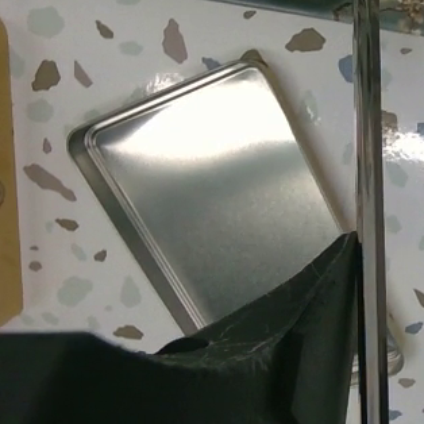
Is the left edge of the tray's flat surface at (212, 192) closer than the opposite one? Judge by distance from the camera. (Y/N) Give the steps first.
Normal (right, down, forward): [-0.42, 0.40, -0.81]
Result: N
